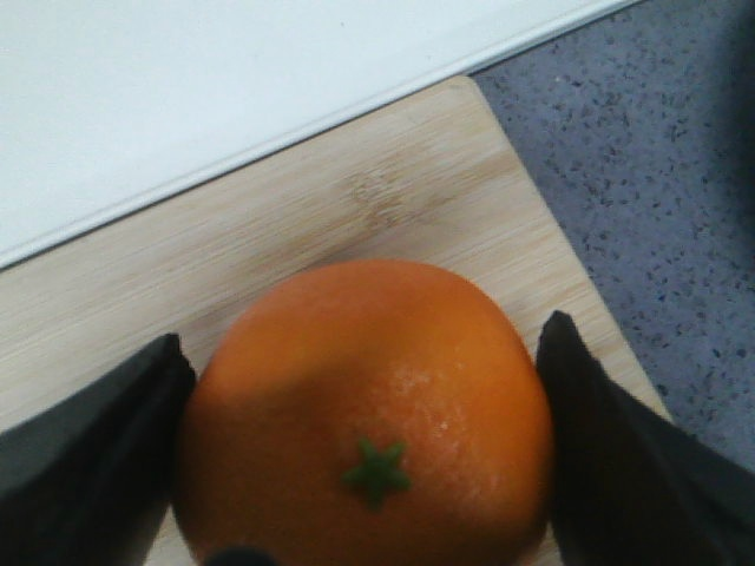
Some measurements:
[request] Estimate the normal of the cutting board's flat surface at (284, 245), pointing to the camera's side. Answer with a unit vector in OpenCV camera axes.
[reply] x=0.04, y=-0.20, z=-0.98
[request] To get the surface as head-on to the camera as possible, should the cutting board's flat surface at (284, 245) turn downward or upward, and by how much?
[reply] turn it 15° downward
